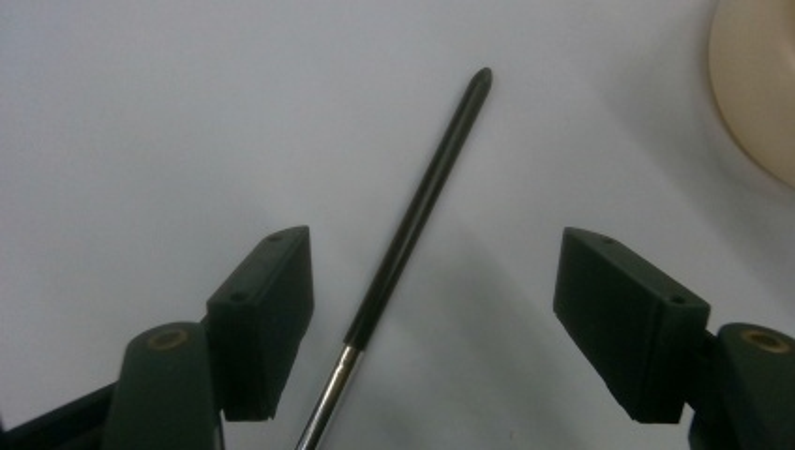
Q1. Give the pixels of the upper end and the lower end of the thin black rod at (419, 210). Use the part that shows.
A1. (488, 68) and (352, 347)

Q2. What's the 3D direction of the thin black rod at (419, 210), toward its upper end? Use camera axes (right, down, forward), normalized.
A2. x=0.44, y=-0.89, z=0.11

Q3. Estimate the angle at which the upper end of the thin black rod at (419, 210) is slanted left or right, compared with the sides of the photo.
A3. right by 26 deg

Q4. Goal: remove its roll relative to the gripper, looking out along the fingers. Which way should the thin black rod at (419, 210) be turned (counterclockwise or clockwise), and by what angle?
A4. turn it counterclockwise by 28 deg

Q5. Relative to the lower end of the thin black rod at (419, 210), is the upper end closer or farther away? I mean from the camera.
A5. farther away

